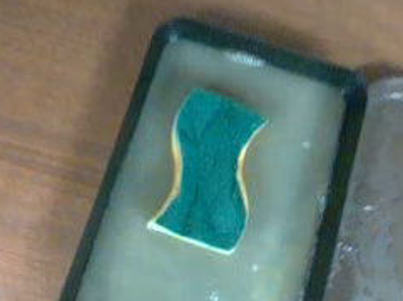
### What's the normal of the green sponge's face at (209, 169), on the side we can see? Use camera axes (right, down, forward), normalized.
x=0.02, y=-0.14, z=-0.99

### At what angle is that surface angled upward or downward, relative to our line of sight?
up by 6°

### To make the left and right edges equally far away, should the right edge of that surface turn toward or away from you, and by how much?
turn it toward me by 2°

